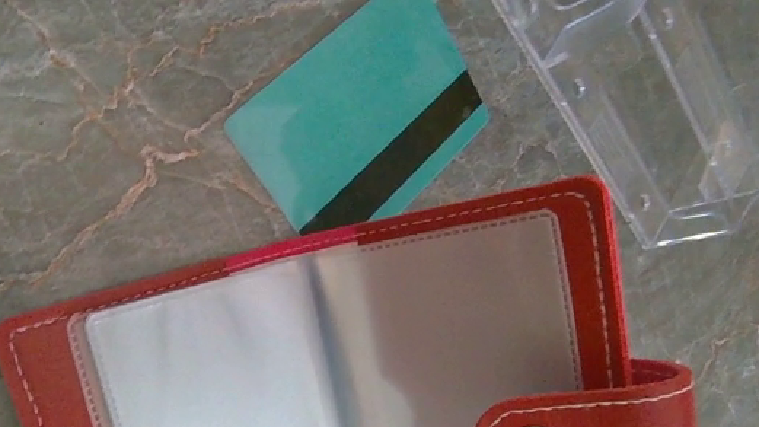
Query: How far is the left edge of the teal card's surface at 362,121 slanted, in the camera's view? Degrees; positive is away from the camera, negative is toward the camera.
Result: -37
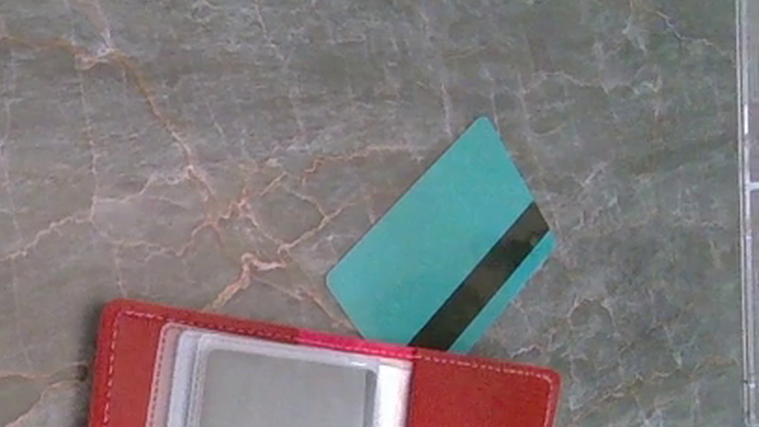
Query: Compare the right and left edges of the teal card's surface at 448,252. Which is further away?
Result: the right edge
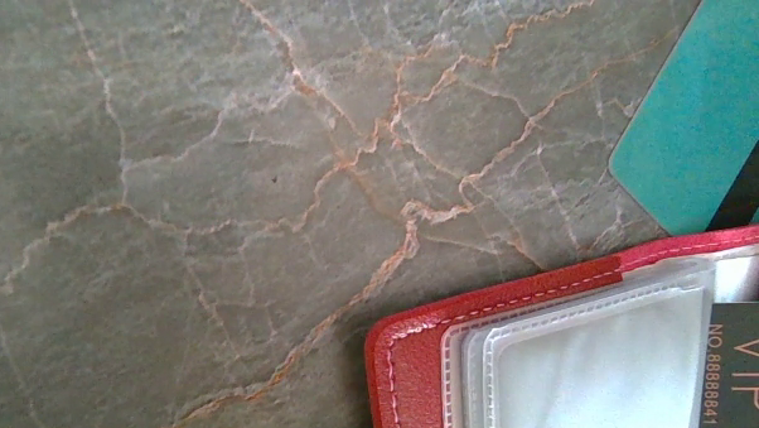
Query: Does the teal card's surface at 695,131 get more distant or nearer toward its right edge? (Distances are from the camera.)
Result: more distant
